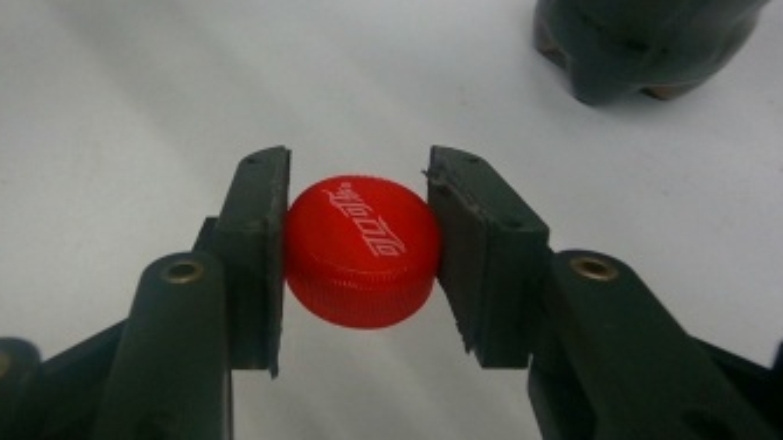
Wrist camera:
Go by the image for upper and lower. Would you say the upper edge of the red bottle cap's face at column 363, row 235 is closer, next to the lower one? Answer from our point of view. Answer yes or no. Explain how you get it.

Normal (right, down, forward): (0.17, -0.60, -0.78)
Result: no

